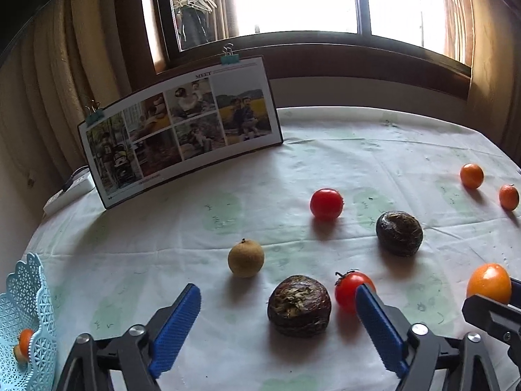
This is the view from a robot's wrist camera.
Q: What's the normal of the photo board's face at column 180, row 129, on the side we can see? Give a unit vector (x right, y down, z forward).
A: [0.26, 0.28, -0.93]
